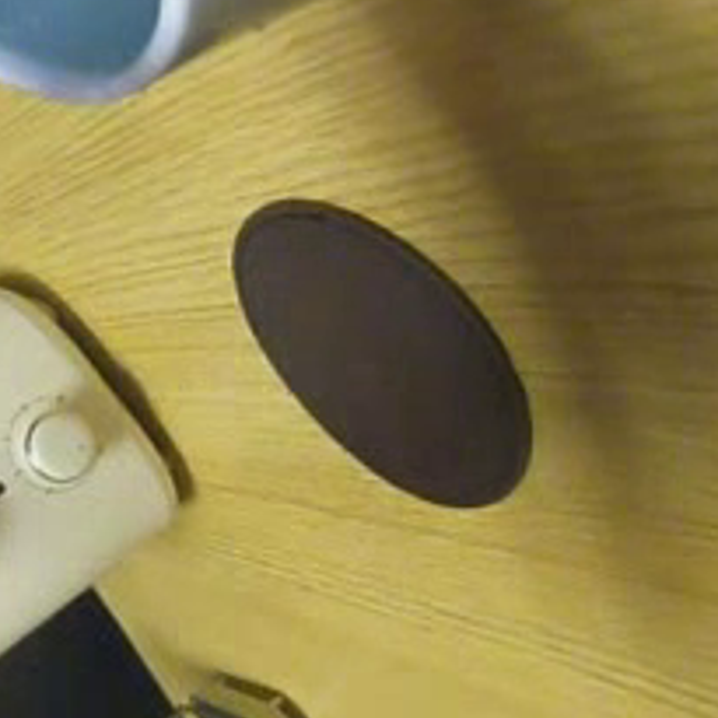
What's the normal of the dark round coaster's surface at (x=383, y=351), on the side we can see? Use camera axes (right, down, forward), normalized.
(-0.55, 0.55, -0.63)
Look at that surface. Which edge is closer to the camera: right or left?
right
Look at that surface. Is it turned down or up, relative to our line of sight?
down
